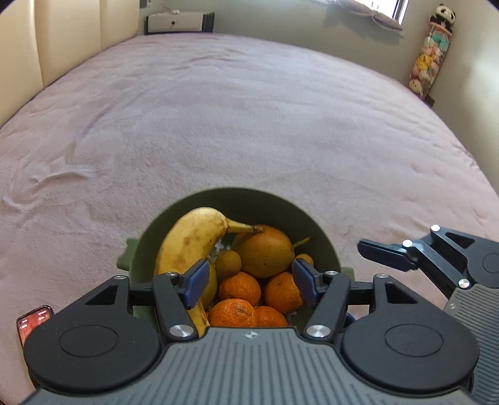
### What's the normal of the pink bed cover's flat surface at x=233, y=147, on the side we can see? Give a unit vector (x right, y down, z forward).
[0.13, -0.64, -0.76]

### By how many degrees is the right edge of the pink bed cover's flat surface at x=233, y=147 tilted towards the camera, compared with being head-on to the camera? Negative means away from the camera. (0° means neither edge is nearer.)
-8

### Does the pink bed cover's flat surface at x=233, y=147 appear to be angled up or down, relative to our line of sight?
up

